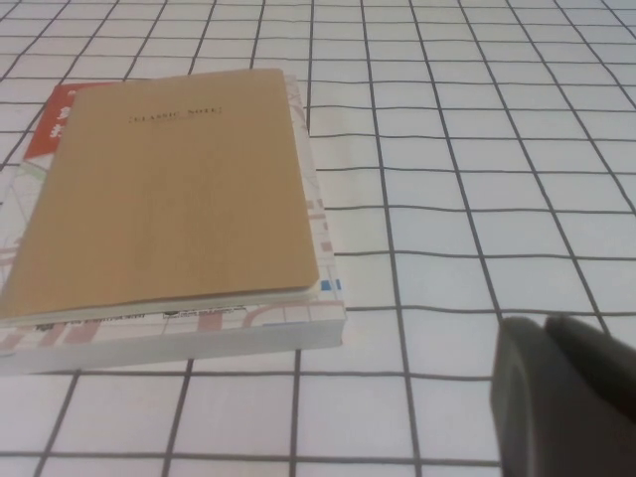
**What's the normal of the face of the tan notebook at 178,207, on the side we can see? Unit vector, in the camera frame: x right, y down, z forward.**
[-0.04, -0.73, -0.68]

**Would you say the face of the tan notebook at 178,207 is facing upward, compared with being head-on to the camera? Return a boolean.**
True

